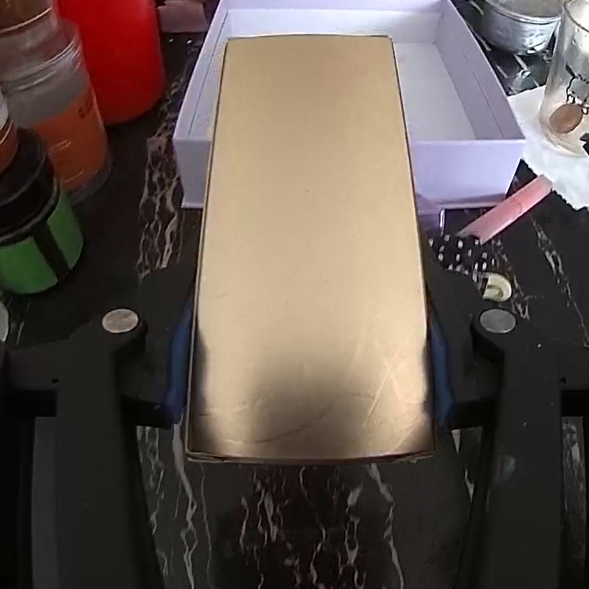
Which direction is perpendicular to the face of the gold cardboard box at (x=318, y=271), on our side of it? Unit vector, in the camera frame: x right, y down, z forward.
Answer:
[-0.05, -0.22, -0.98]
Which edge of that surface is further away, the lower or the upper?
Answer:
Upper
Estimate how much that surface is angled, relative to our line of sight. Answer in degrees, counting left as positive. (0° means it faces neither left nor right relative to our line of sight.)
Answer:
0
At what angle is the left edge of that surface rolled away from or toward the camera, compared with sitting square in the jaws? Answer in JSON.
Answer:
{"direction": "away", "degrees": 3}
